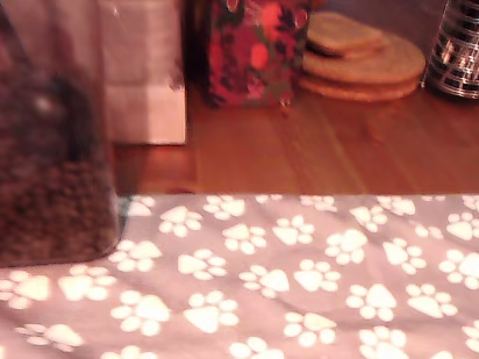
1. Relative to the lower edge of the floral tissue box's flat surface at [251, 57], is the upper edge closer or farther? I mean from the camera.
Closer
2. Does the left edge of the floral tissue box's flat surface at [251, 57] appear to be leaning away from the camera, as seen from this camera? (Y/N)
N
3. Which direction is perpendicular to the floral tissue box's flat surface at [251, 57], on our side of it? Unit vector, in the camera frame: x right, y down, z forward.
x=0.22, y=0.52, z=-0.83
